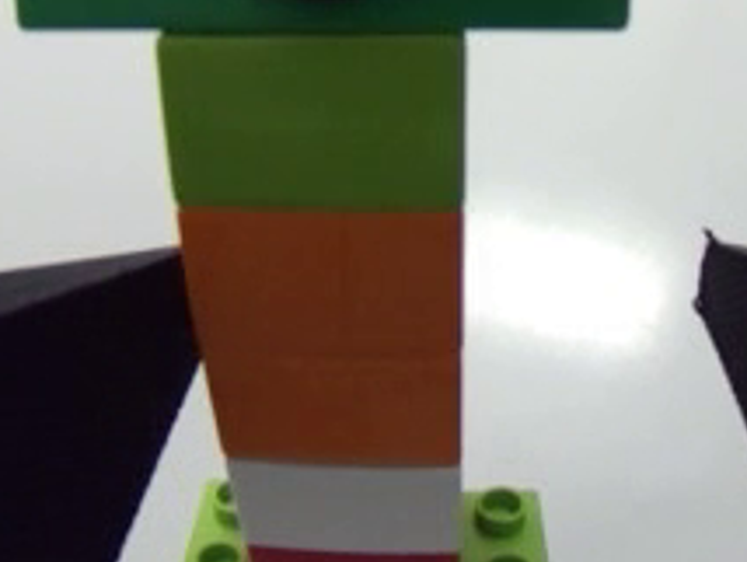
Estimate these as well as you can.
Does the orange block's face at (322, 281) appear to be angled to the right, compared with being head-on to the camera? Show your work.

Normal (right, down, forward): [-0.07, 0.53, -0.85]
Result: No

